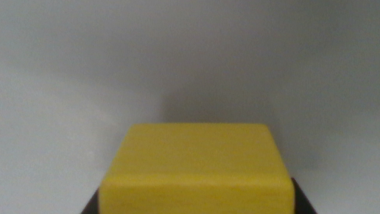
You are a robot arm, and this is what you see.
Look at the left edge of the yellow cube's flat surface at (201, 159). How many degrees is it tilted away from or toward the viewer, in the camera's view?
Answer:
toward the viewer by 3°
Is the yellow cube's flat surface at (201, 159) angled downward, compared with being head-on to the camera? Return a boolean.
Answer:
false
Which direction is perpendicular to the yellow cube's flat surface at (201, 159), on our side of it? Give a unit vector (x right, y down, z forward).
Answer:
(0.01, -0.96, -0.28)
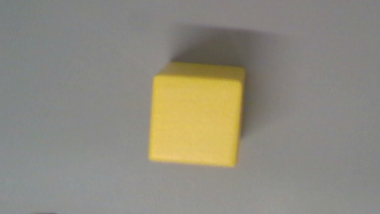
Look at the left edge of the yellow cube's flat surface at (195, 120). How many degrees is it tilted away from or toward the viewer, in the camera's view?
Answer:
away from the viewer by 6°
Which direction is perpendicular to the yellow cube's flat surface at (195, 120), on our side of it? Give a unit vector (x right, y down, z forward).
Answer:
(-0.11, 0.25, -0.96)
